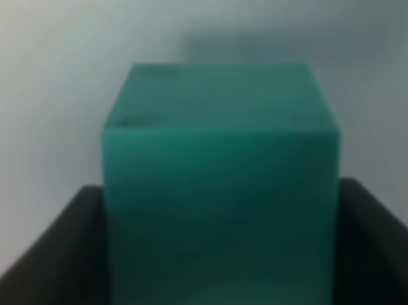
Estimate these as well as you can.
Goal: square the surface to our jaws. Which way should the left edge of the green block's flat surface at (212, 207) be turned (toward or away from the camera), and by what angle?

turn it toward the camera by 1 degree

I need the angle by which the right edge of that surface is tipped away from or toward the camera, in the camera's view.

away by 3 degrees

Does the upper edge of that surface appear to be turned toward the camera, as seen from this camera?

yep

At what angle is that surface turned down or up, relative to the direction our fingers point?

up by 10 degrees

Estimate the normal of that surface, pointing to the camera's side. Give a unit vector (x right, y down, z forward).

x=0.03, y=0.36, z=-0.93

